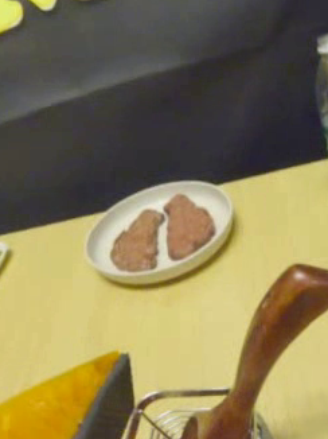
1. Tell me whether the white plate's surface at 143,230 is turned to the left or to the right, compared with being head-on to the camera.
To the left
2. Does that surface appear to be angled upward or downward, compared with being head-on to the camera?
Upward
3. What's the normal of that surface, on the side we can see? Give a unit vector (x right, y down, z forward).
(-0.37, -0.76, -0.54)
